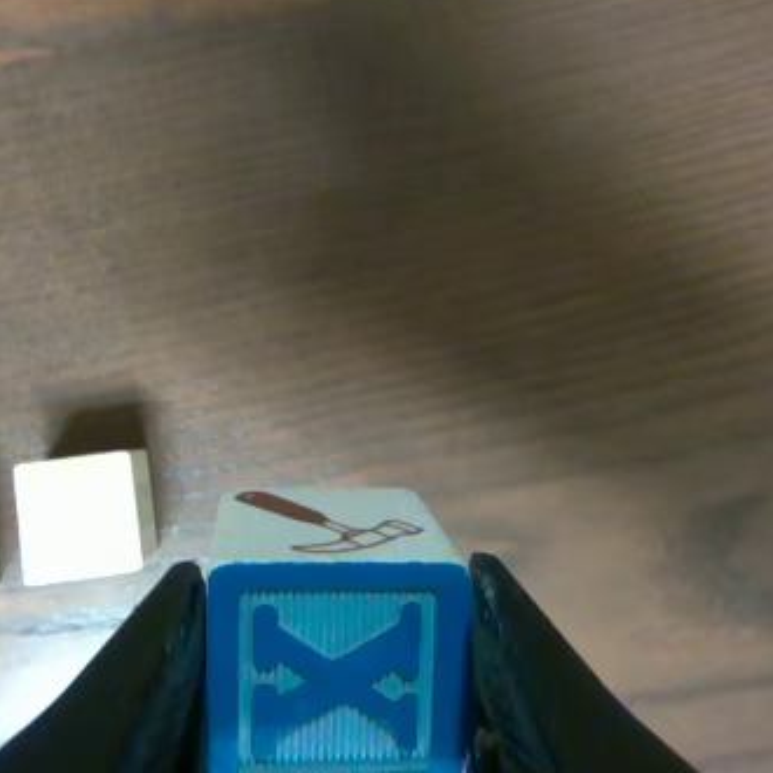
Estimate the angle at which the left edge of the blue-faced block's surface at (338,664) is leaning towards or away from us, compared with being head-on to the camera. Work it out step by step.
Normal (right, down, forward): [0.15, -0.03, -0.99]
Result: Towards by 5°.
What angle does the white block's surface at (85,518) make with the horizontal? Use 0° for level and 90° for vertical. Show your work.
Normal (right, down, forward): [0.14, -0.07, -0.99]
Up: [0.14, -0.07, -0.99]
Result: 0°.
